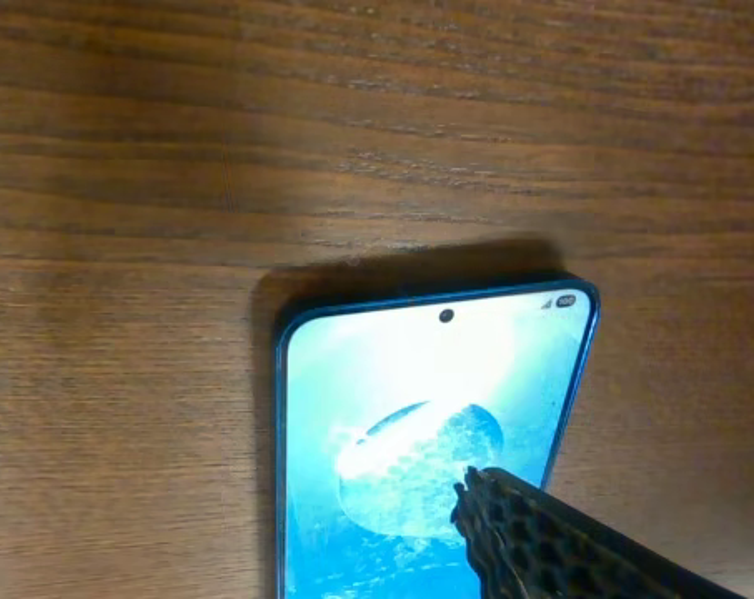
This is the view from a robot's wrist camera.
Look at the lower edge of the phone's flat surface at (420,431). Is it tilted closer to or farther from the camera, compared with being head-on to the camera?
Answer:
Farther
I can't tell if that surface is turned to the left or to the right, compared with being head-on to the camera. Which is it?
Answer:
Right
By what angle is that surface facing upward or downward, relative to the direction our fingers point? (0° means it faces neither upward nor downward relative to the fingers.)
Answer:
0 degrees
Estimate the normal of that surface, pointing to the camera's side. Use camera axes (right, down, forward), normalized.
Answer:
x=0.38, y=0.43, z=-0.82
